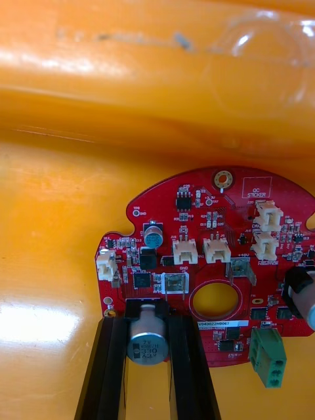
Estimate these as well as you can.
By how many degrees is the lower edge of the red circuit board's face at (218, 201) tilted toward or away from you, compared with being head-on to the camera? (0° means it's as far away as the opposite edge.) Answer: Away from me by 19 degrees
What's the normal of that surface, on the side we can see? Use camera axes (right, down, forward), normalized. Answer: [0.00, 0.35, -0.94]
